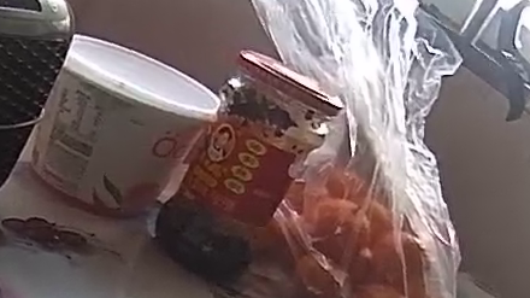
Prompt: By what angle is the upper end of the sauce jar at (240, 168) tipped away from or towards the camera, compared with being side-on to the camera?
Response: 16 deg towards.

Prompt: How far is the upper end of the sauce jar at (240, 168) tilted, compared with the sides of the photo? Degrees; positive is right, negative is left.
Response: 27

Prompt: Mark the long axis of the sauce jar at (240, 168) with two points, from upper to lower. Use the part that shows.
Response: (292, 67) and (188, 271)

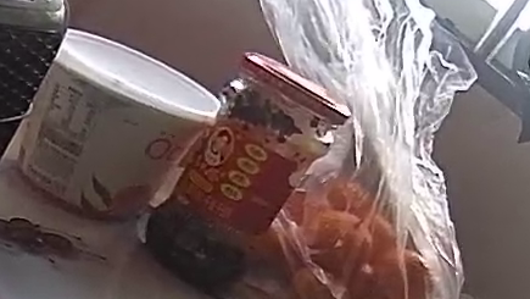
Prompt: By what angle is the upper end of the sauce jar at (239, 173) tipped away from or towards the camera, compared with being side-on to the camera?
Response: 16 deg towards.

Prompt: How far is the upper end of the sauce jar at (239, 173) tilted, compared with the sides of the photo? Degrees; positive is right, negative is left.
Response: 34

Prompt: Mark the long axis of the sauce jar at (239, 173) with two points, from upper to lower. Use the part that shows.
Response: (305, 76) and (174, 273)

